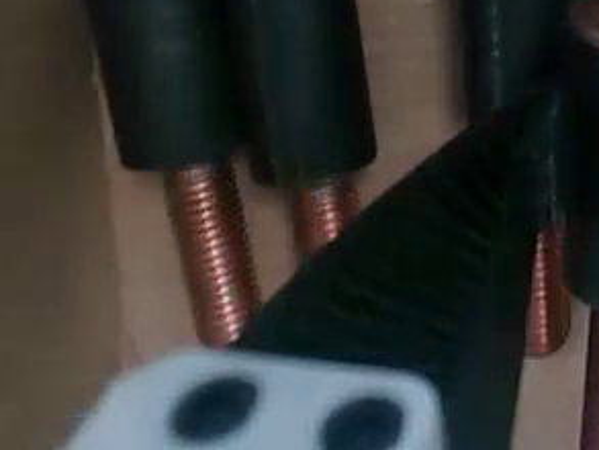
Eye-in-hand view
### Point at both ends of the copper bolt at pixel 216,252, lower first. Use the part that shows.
233,342 and 199,165

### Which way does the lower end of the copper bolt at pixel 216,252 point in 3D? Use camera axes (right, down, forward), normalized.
(0.20, 0.90, 0.38)

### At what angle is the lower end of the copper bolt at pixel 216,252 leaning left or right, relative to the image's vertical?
Right by 11°

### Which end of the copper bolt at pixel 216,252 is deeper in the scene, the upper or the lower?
Lower

